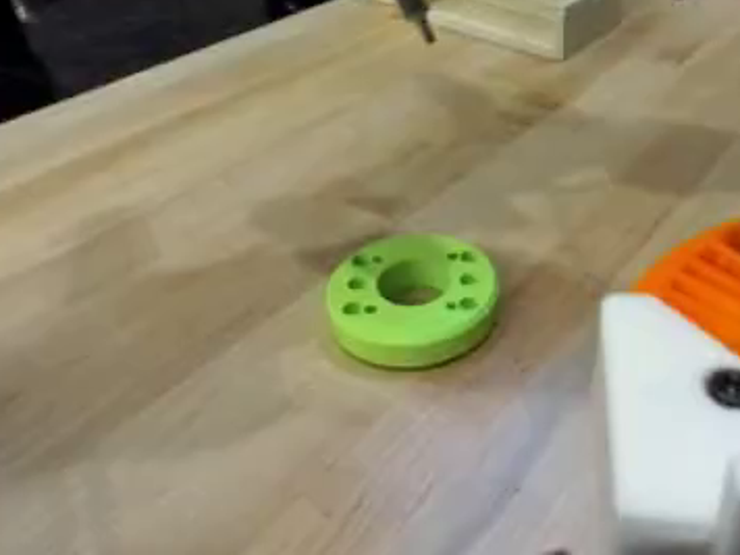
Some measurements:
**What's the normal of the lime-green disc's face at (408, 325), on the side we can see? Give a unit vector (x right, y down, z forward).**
[-0.11, -0.75, -0.65]

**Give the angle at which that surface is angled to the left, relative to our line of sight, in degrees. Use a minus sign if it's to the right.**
7

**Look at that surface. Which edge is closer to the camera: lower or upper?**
the lower edge

